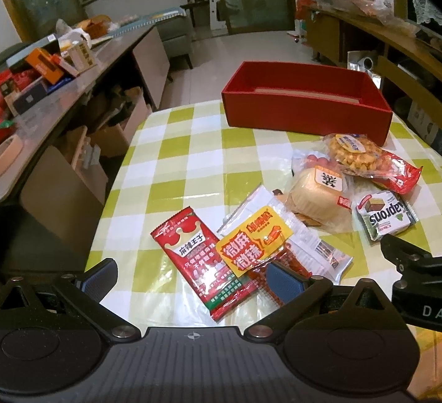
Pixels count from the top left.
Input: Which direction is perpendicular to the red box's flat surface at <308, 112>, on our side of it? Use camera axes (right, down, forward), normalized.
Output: (-0.31, 0.76, -0.57)
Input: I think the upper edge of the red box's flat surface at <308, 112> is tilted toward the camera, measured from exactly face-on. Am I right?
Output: Yep
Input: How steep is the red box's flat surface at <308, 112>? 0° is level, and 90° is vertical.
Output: 88°
